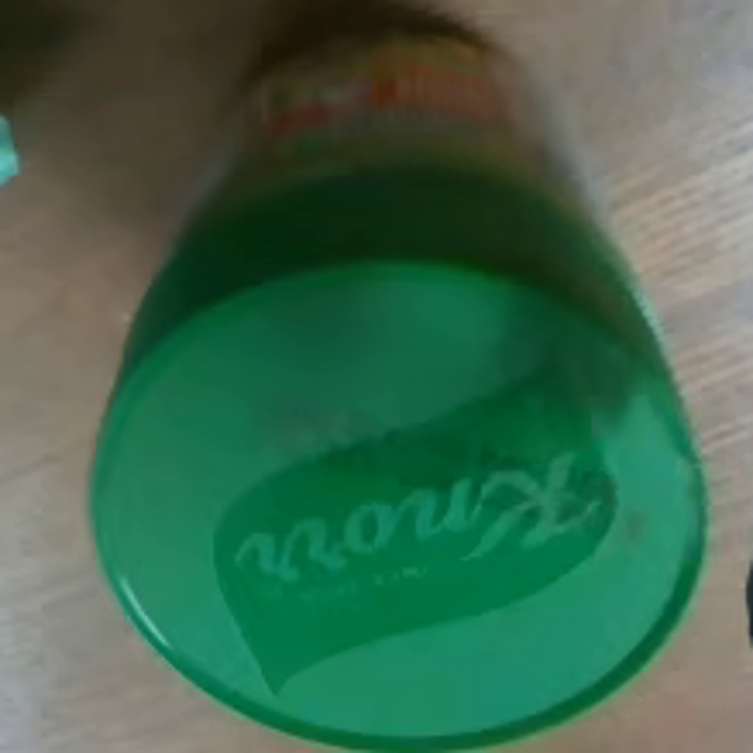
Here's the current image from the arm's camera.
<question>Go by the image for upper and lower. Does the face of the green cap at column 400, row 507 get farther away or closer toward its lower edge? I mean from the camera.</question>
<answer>Farther away.</answer>
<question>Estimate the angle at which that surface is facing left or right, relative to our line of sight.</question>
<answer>0°.</answer>
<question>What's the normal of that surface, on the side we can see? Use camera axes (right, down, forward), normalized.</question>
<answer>(-0.01, 0.54, -0.84)</answer>
